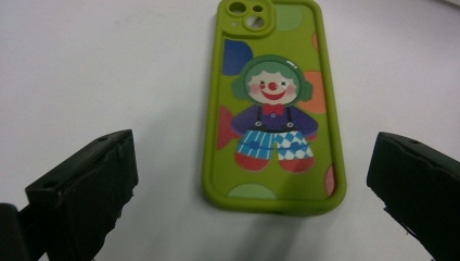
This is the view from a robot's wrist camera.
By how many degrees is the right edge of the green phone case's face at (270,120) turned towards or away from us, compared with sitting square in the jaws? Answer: 0 degrees.
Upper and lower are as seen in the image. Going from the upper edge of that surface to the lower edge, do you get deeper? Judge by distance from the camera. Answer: No.
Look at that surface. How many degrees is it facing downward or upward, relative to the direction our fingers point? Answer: Up by 40 degrees.
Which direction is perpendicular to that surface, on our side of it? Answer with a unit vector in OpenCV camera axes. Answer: x=0.01, y=-0.39, z=-0.92
